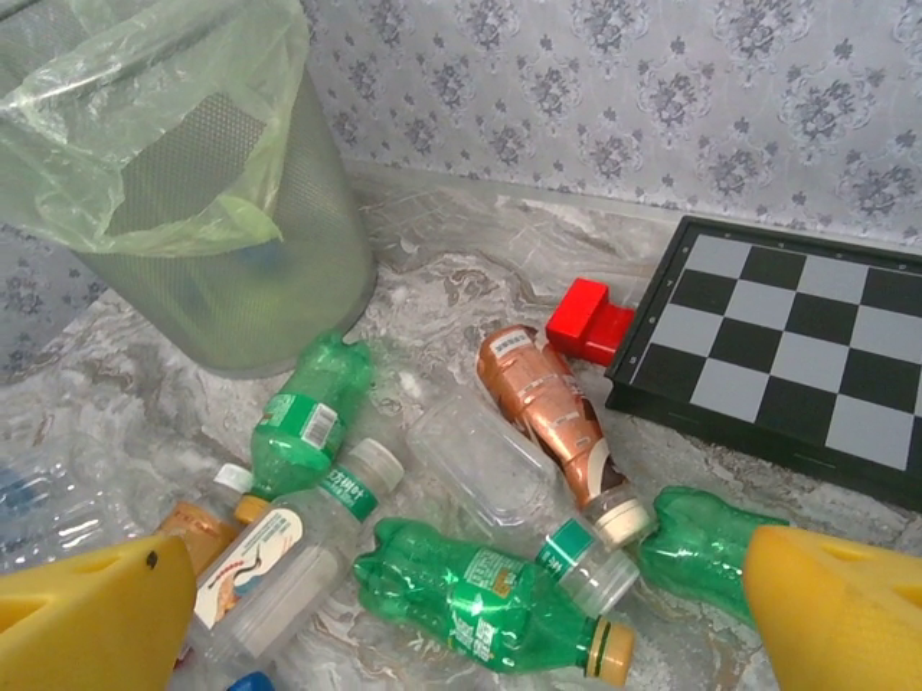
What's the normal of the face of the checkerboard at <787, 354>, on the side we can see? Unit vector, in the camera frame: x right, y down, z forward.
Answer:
[-0.22, -0.61, -0.76]
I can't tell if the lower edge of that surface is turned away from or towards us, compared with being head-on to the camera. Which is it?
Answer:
towards
